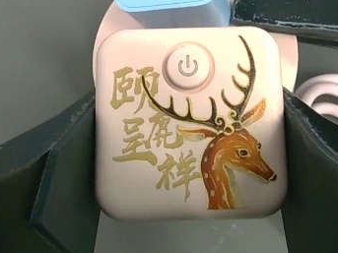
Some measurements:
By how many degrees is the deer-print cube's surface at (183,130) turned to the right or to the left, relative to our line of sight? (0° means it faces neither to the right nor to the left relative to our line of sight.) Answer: Left by 2 degrees
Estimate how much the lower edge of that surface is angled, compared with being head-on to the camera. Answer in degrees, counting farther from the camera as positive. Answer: -3
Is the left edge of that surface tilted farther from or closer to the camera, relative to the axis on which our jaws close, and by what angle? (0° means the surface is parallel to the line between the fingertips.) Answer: 0 degrees
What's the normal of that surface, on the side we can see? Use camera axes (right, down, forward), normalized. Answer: x=-0.07, y=-0.06, z=-1.00
